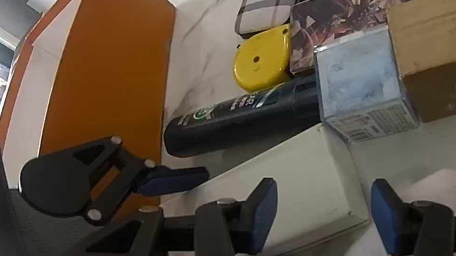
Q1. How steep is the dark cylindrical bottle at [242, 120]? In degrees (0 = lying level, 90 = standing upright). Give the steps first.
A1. Ends: right [321, 96]; left [165, 144]
Axis, left to right (right, down, forward): (0.76, -0.23, -0.60)
Up: (-0.63, -0.33, -0.70)
Result: 1°.

